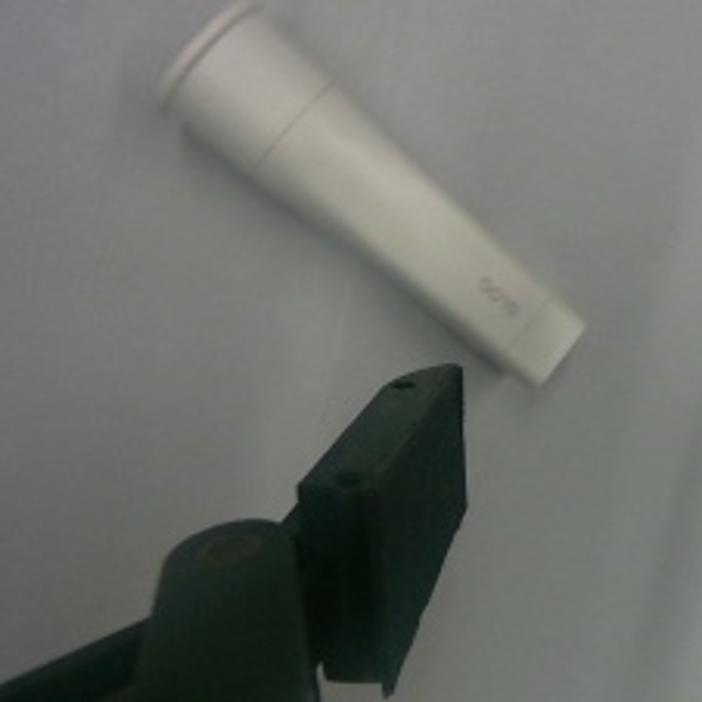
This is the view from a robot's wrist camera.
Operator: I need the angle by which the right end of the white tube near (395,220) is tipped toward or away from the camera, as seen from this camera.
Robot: 7° away.
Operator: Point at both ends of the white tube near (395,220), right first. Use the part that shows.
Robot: (561,360) and (187,45)
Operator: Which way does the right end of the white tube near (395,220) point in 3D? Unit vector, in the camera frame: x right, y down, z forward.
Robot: x=0.79, y=0.59, z=0.17
